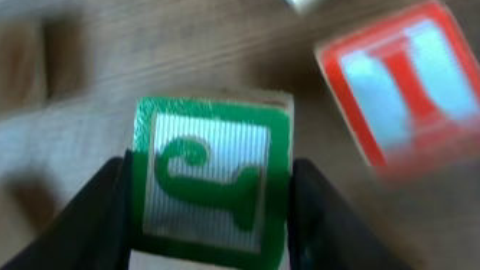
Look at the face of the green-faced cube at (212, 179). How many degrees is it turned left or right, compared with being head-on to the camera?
Left by 7°
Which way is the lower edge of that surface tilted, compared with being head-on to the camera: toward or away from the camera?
Away
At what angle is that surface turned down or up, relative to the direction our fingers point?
Up by 25°
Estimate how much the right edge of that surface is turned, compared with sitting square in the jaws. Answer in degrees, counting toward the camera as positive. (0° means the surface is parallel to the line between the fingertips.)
7
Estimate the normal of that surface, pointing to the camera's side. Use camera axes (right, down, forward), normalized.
x=-0.06, y=0.26, z=-0.97
